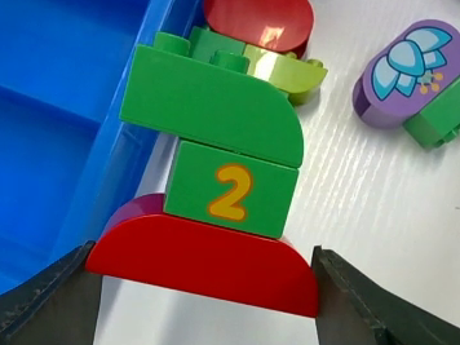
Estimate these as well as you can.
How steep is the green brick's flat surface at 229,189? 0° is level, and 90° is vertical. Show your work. Normal (right, down, forward): x=0.11, y=0.13, z=-0.99
Up: x=-0.03, y=-0.13, z=-0.99
Result: 17 deg
